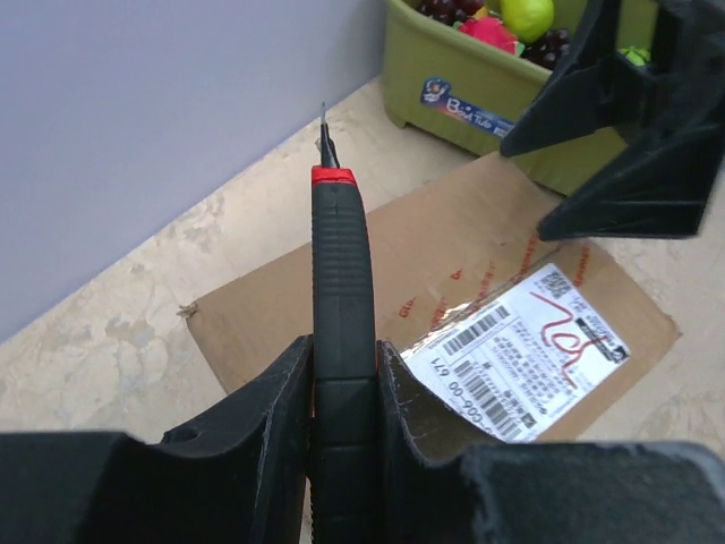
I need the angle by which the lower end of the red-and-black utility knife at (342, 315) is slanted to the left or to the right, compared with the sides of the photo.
right by 2 deg
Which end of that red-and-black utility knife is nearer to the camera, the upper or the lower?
lower
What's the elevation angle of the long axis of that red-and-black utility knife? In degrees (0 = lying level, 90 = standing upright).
10 deg
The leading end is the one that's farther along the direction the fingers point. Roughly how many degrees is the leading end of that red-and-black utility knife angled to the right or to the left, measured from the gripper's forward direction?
left by 3 deg
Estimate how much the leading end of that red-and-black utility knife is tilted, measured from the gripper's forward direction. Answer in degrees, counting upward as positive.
24
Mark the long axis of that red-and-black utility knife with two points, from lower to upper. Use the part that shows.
(350, 543) and (336, 104)
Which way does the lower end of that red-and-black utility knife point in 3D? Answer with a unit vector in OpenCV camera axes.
x=0.05, y=0.95, z=-0.31
